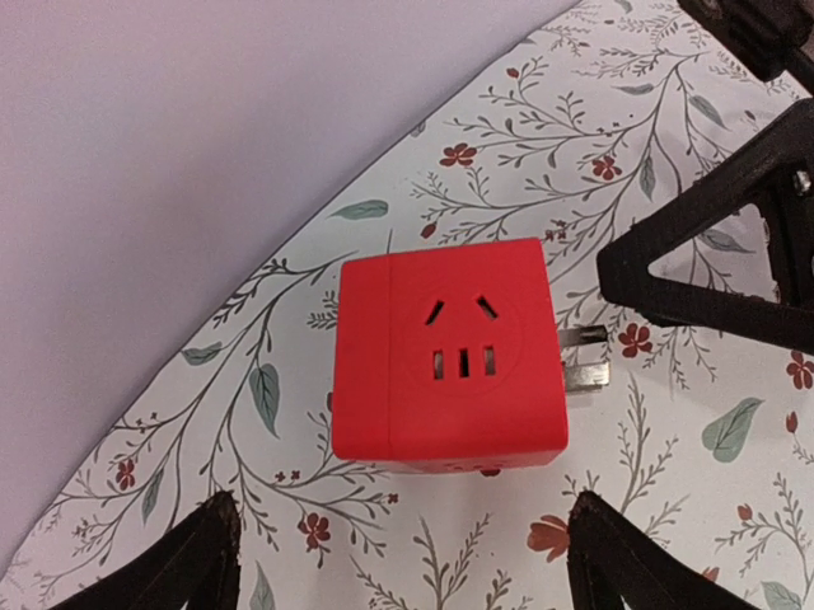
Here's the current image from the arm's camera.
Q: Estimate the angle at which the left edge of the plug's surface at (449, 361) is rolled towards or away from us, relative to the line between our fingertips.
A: away from us by 13 degrees
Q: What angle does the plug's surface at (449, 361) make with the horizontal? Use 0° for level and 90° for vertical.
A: 0 degrees
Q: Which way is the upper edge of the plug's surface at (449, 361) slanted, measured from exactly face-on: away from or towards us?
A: away from us
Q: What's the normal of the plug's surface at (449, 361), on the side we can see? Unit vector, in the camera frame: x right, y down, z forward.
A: (-0.22, -0.42, -0.88)
